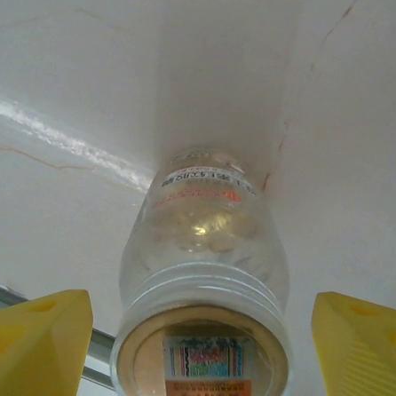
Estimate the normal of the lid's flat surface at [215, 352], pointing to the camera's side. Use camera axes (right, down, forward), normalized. x=0.15, y=0.32, z=-0.93
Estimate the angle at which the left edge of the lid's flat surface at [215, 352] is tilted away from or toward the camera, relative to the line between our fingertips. toward the camera by 9 deg
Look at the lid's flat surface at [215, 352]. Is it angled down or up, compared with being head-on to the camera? down
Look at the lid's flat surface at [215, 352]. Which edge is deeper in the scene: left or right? the right edge
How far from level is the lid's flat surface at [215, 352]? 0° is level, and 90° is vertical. 12 deg
